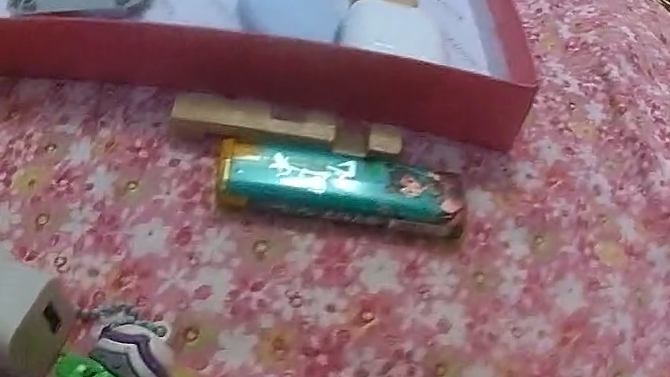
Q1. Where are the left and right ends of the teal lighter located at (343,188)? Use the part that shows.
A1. (217,170) and (467,210)

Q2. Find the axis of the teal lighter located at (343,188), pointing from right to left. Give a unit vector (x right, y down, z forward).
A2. x=-0.99, y=-0.14, z=-0.10

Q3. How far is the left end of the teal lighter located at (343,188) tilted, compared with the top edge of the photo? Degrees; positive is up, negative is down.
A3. 9

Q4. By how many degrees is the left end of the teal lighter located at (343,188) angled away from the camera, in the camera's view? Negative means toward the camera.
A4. -7

